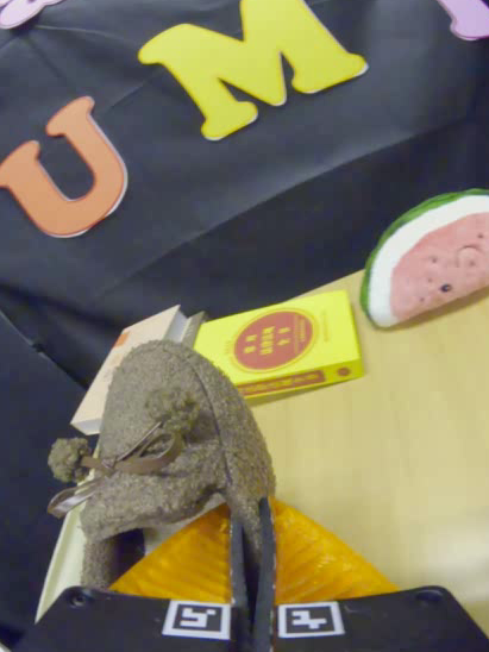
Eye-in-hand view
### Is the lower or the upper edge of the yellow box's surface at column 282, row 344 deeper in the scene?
Upper

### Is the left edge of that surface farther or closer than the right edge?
Farther

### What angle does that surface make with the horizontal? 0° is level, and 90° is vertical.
10°

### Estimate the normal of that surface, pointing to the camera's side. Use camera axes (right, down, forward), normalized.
(-0.40, -0.69, -0.60)

